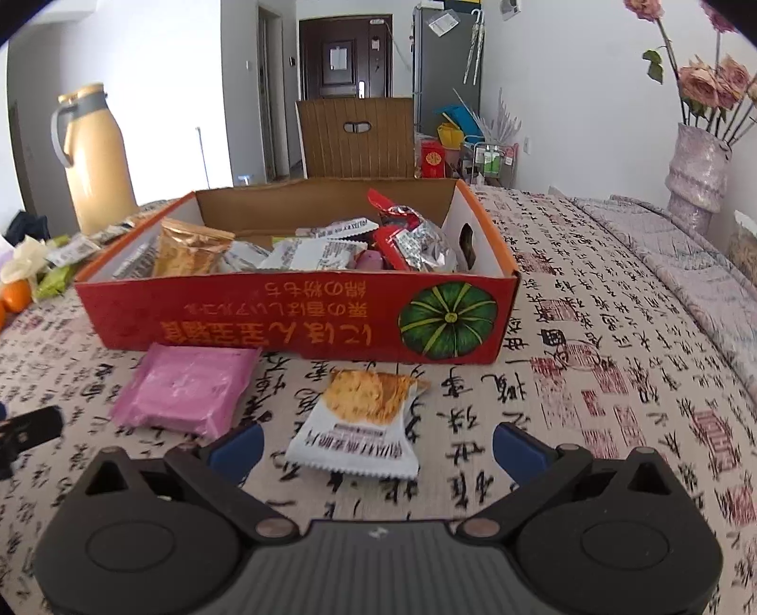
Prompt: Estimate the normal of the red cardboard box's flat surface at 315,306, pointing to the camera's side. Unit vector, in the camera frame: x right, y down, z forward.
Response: x=-0.05, y=0.61, z=-0.79

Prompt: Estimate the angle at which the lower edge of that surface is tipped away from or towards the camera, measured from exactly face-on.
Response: Away from the camera by 38°

